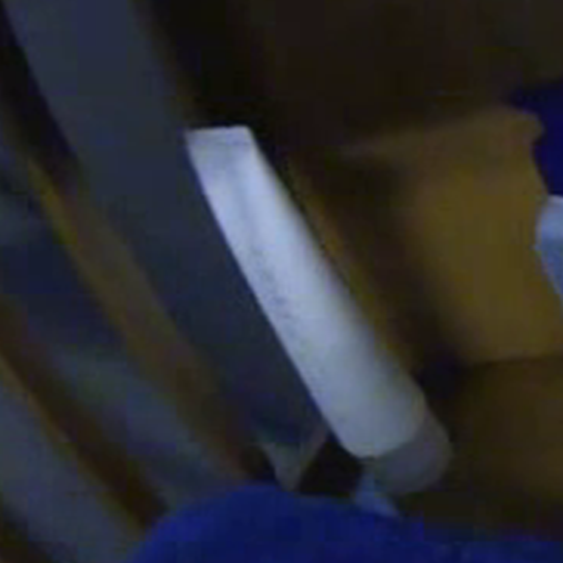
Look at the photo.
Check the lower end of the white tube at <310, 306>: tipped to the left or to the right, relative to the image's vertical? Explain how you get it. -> Ends: lower <429, 487>; upper <210, 120>
Result: right
